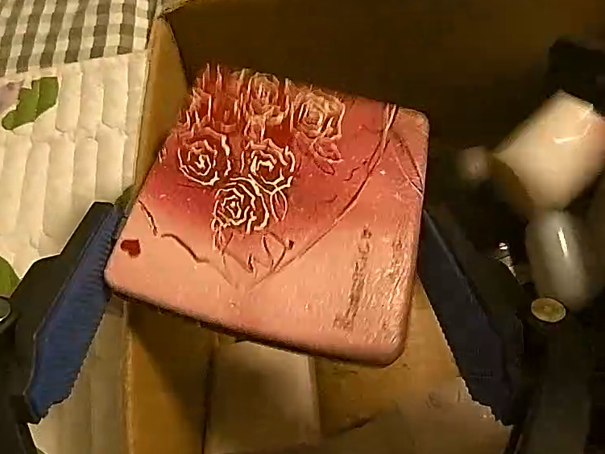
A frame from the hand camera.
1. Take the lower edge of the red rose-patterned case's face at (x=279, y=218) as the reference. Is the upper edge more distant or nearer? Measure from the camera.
more distant
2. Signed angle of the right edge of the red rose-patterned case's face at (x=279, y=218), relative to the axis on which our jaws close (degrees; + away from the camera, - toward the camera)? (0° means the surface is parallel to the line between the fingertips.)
3
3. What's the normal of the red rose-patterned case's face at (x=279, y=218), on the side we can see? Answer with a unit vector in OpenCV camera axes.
[0.12, -0.39, -0.91]
